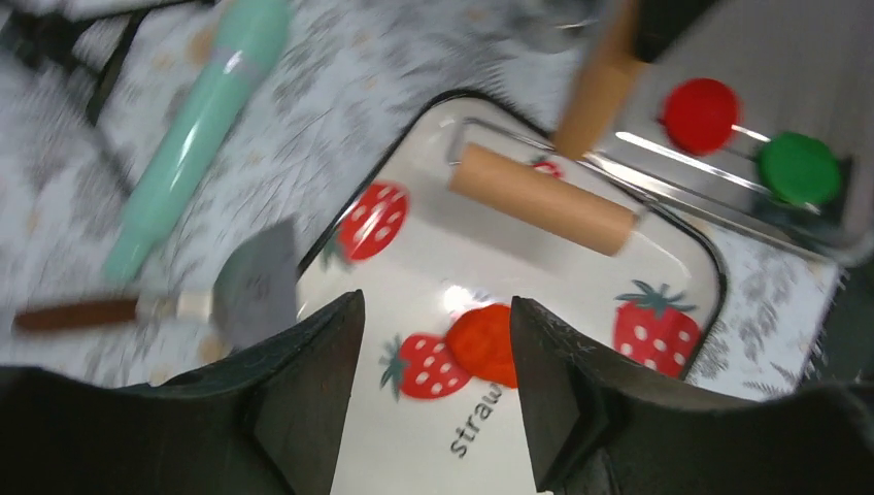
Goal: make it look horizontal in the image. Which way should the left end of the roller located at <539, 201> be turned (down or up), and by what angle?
Turn it down by 23 degrees
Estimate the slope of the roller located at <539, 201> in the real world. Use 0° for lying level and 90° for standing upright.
0 degrees
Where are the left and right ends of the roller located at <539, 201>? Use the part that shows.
<454, 165> and <628, 239>
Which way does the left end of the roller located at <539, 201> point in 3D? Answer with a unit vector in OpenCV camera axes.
x=-0.92, y=-0.40, z=0.05
